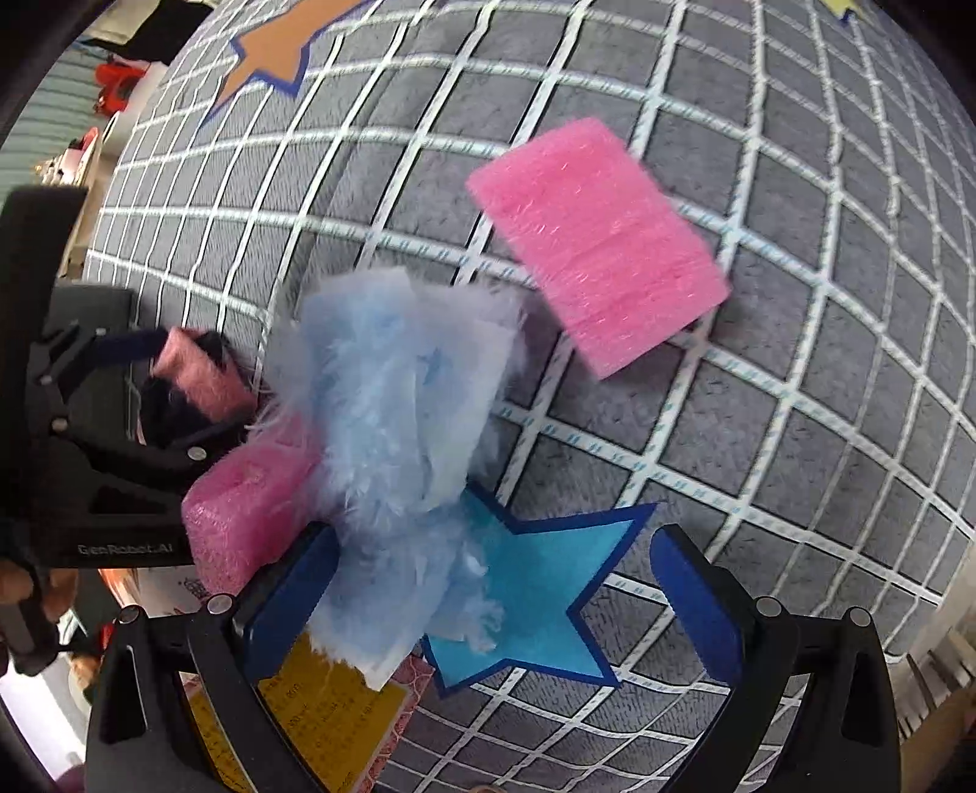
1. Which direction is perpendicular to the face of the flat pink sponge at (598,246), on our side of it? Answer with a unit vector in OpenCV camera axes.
x=-0.26, y=0.12, z=-0.96
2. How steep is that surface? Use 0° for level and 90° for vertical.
2°
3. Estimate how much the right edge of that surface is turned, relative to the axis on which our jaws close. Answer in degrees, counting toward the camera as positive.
14
